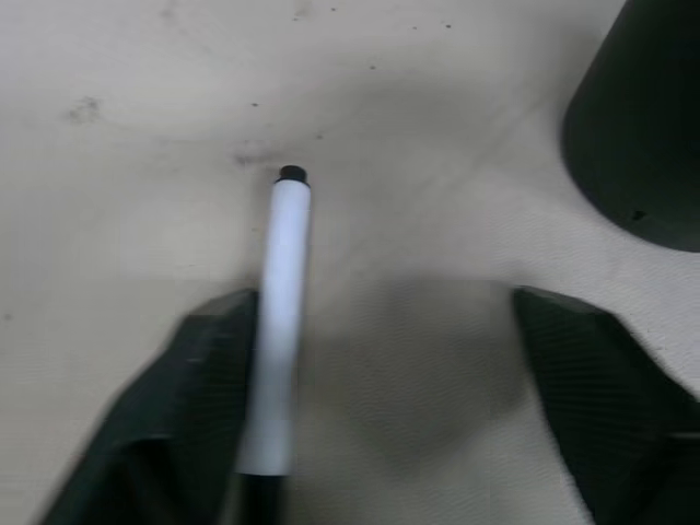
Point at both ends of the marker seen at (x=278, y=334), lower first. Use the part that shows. (x=258, y=524) and (x=296, y=166)
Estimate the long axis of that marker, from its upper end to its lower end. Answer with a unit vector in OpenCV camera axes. x=-0.06, y=0.96, z=-0.28
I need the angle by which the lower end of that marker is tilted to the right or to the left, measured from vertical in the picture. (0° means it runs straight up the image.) left by 6 degrees
